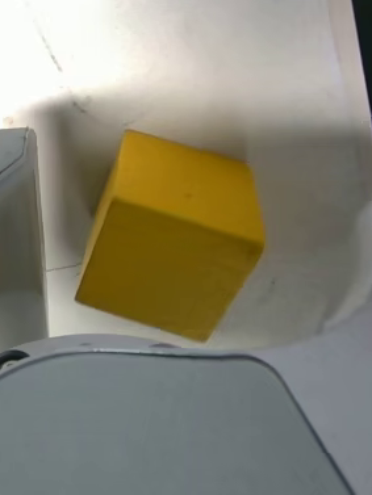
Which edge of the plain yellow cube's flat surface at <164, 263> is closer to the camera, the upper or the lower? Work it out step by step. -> Normal (right, down, forward): [-0.05, 0.58, -0.82]
Result: upper
